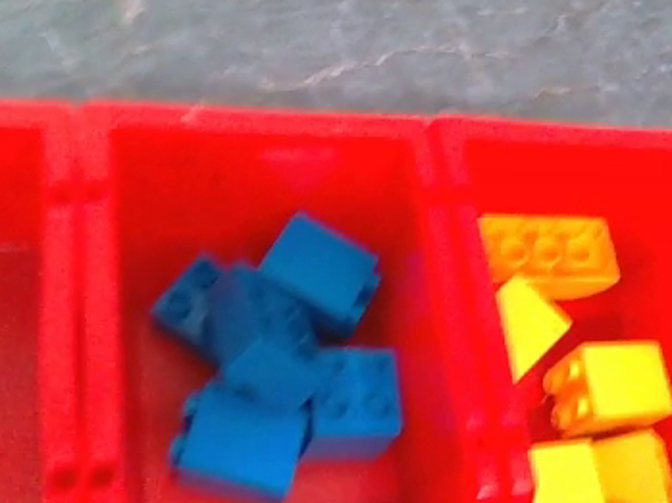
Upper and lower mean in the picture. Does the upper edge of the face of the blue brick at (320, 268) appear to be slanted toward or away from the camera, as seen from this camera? away
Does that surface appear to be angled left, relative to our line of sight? no
